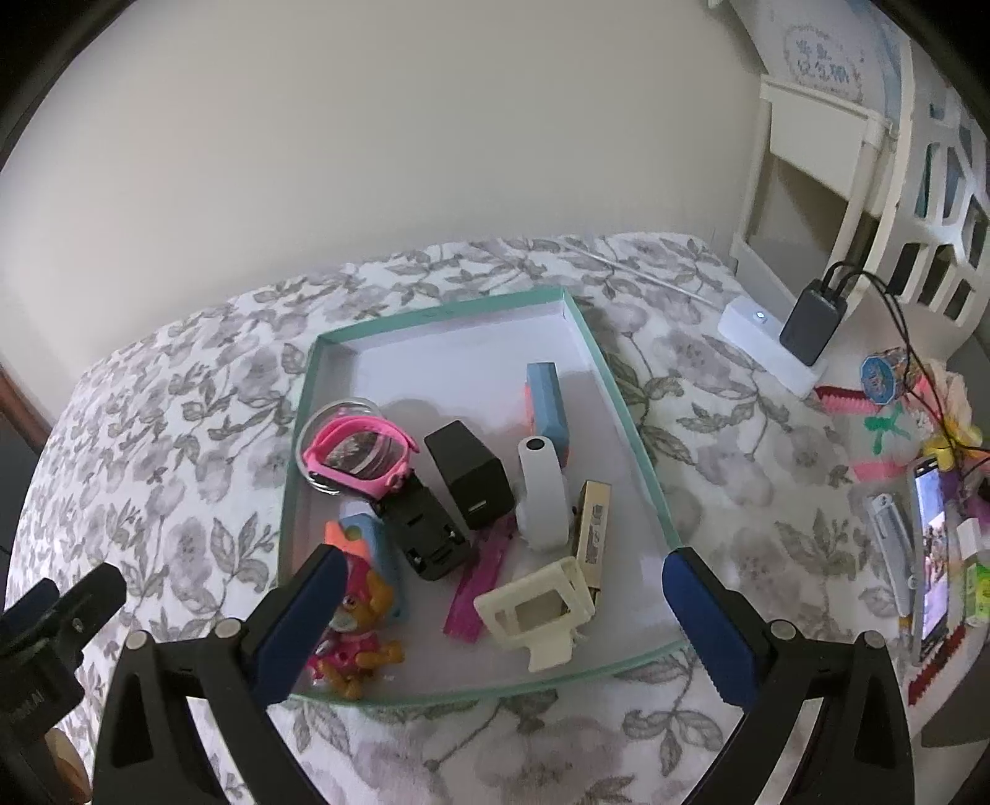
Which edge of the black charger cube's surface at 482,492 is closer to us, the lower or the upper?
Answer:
upper
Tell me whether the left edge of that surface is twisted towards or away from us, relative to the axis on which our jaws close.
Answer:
towards
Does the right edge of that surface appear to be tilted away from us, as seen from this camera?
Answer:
yep
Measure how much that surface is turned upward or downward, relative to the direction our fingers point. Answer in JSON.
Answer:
{"direction": "down", "degrees": 15}
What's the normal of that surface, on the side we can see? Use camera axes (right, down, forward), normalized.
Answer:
[0.42, 0.38, -0.82]
